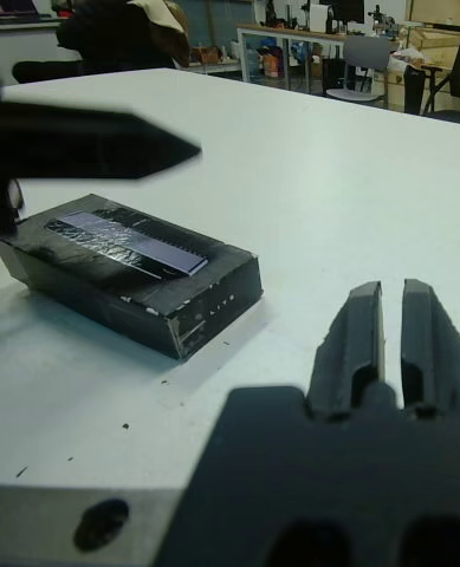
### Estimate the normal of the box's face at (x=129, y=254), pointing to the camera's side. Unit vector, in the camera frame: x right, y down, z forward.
x=-0.16, y=-0.76, z=-0.63

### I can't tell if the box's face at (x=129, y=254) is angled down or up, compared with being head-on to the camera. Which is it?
up

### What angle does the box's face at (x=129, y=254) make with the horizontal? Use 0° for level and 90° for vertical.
4°

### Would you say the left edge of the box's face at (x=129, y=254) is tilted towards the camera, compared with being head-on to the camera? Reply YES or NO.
NO

